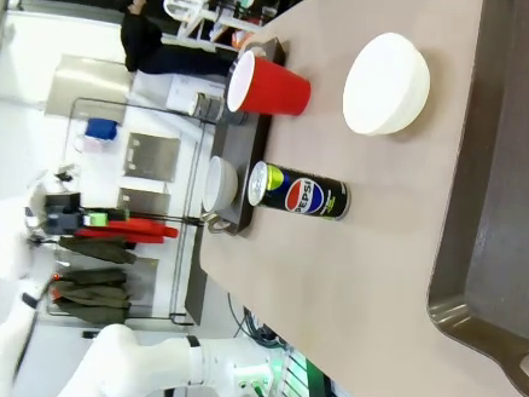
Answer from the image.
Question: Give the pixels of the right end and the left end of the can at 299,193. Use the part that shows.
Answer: 349,205 and 249,181

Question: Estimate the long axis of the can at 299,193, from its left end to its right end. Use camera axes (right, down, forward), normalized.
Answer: (0.92, 0.20, 0.34)

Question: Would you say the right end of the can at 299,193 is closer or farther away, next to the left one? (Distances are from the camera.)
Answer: farther away

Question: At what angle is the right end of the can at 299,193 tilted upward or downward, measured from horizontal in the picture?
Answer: downward by 13°

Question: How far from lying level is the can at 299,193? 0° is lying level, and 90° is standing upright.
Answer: 87°

